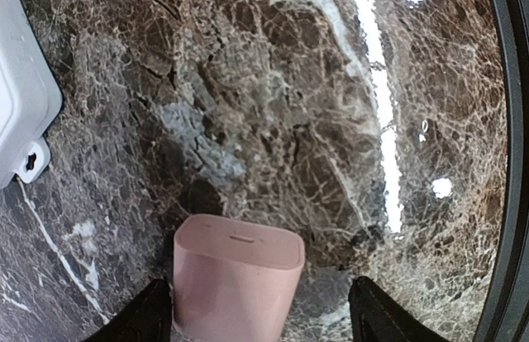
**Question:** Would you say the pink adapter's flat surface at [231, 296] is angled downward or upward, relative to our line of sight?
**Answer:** Downward.

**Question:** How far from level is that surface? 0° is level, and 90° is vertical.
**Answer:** 6 deg.

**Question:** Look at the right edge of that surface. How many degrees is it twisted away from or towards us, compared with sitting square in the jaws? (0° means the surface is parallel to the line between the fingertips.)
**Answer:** Towards us by 3 deg.

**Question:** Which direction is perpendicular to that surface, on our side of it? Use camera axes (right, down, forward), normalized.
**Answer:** [-0.04, 0.17, -0.98]

